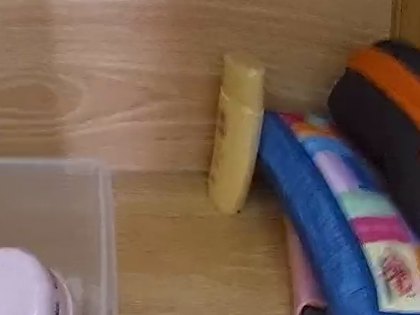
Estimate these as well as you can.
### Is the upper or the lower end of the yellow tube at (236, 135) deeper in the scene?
Lower

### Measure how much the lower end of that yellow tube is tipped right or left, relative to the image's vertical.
8° left

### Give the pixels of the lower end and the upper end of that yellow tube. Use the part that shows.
(222, 213) and (244, 57)

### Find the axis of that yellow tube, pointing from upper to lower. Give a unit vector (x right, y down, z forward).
[-0.15, 0.87, 0.48]

